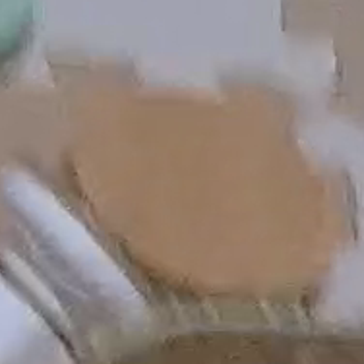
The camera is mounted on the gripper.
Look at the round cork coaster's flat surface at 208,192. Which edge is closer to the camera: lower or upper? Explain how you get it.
Normal (right, down, forward): (0.33, -0.67, -0.66)
Result: lower

